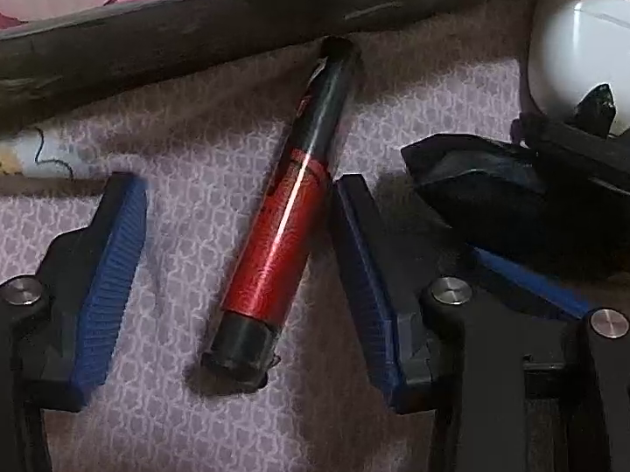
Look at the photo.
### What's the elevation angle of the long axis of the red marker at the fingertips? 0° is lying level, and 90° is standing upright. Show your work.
Ends: upper <344, 39>; lower <223, 389>
Axis, lower to upper (right, down, forward): (0.29, -0.93, 0.22)
Up: (0.16, -0.12, -0.98)
Result: 4 deg

